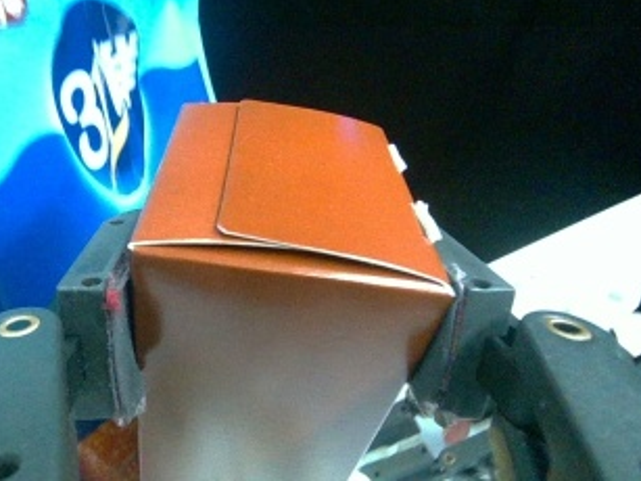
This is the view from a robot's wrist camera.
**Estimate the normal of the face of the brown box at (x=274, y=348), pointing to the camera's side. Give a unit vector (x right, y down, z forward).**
x=0.12, y=0.55, z=-0.82

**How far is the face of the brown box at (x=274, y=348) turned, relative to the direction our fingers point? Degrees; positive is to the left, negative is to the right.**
4

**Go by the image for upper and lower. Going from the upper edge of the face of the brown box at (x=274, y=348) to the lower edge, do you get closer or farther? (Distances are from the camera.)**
Farther.

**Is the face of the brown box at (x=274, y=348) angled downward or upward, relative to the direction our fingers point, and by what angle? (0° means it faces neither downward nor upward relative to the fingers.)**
Downward by 15 degrees.

